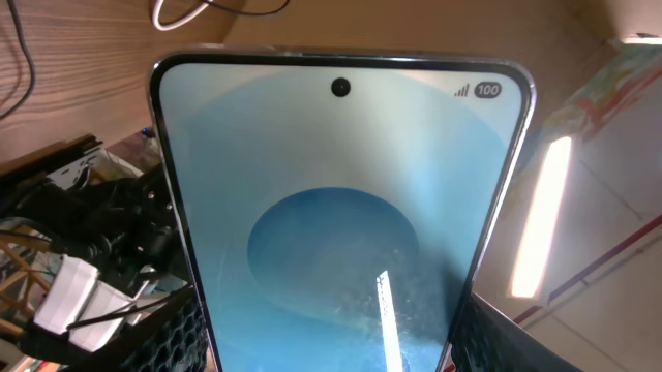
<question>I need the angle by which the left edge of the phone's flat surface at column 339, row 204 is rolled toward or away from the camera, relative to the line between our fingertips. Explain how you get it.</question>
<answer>Normal (right, down, forward): x=-0.01, y=0.45, z=-0.89
Line between the fingertips: x=1.00, y=0.01, z=0.00
Result: 0 degrees.</answer>
